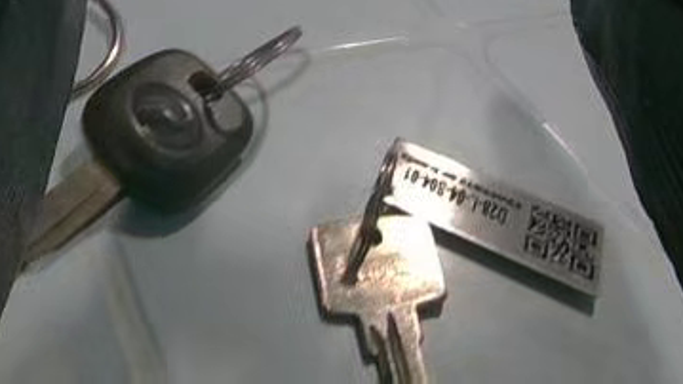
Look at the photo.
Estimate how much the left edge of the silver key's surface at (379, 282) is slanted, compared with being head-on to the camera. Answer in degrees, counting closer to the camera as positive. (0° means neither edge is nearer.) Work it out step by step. Normal (right, down, forward): x=0.14, y=-0.57, z=-0.81
Result: 11
